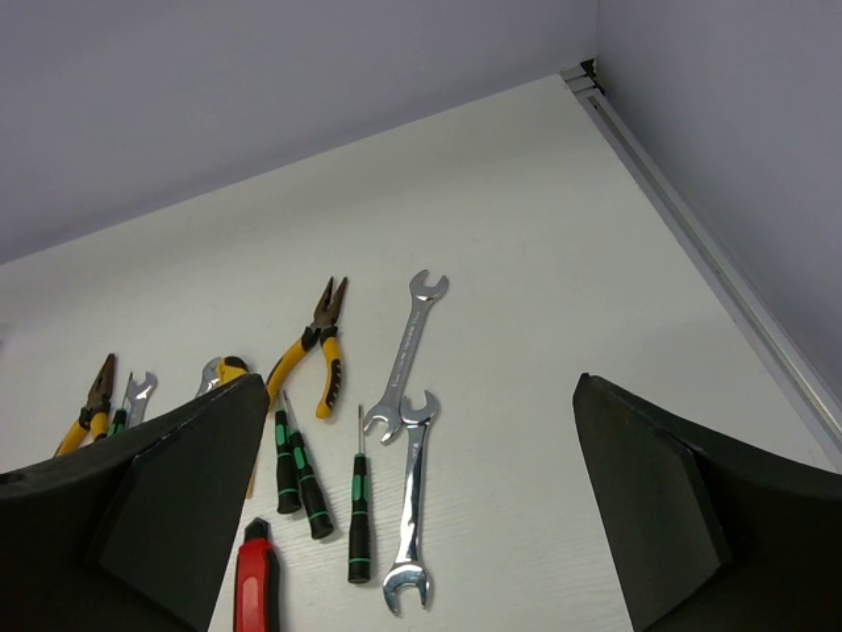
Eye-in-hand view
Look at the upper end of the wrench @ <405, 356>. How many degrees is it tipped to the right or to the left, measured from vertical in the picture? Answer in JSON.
{"direction": "right", "degrees": 18}
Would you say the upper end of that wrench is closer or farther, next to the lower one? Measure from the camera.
farther
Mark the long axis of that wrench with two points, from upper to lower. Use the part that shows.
<432, 272> and <376, 442>
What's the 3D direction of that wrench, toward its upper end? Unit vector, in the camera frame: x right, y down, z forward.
(0.27, -0.83, 0.50)
